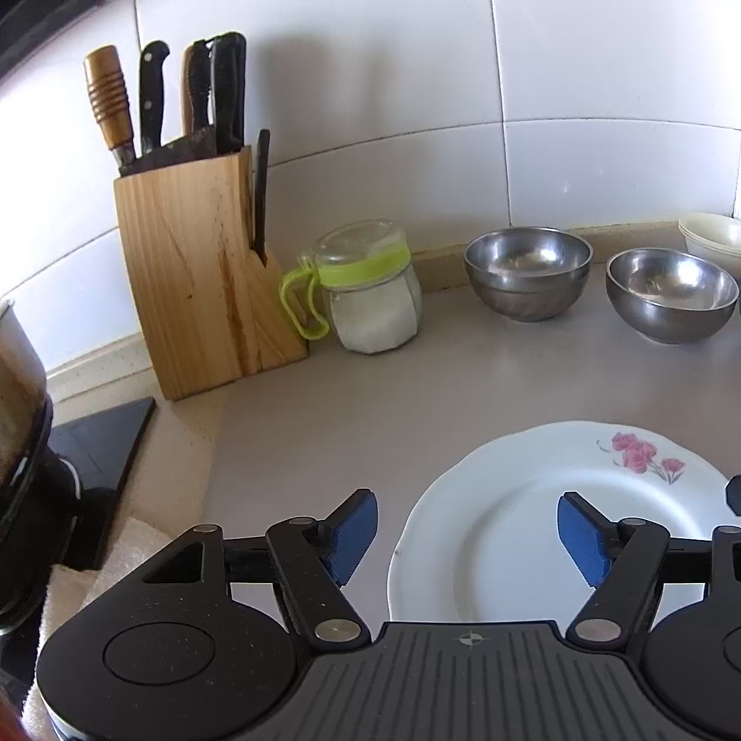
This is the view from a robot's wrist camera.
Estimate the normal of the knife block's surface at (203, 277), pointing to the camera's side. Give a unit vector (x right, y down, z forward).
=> x=0.12, y=0.57, z=-0.81
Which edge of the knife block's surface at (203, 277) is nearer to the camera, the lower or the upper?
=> Upper
